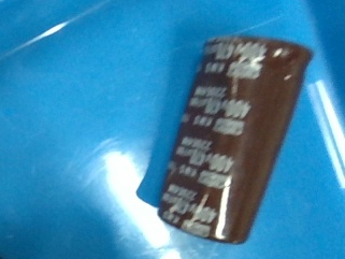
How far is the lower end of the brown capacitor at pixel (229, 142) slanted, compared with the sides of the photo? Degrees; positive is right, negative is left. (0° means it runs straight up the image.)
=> -18
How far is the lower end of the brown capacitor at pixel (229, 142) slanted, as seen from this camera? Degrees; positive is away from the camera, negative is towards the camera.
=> 2
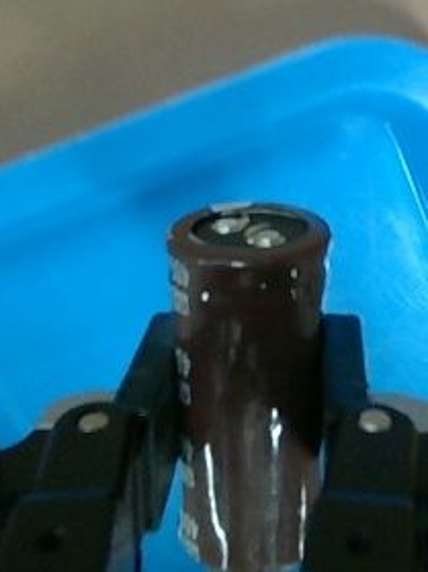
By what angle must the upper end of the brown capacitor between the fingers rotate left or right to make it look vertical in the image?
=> 0°
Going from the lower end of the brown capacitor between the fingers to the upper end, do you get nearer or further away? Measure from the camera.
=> nearer
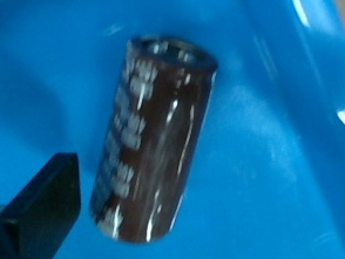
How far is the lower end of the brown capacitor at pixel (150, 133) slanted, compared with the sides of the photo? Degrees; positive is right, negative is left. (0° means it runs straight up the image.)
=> -15
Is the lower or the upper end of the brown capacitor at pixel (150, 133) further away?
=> the lower end
